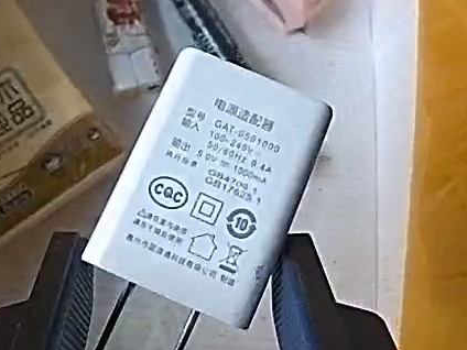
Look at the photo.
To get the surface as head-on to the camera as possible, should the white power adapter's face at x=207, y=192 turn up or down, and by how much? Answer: turn it down by 6°
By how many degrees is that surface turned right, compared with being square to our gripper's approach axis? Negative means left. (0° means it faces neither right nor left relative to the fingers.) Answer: 1
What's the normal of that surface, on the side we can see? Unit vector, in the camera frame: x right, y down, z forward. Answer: x=0.11, y=-0.13, z=-0.98
